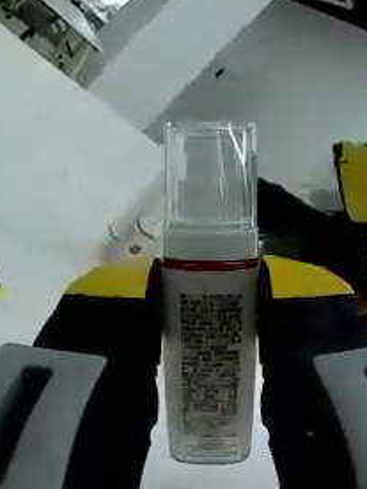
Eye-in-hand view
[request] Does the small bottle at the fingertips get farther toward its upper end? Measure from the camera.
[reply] No
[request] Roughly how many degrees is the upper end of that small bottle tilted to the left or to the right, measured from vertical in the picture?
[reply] 1 degree left
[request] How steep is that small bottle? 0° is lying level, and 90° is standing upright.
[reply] 44 degrees
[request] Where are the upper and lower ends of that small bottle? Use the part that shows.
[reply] column 208, row 123 and column 212, row 463
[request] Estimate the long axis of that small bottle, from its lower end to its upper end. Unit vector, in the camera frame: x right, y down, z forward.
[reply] (-0.01, -0.98, -0.18)
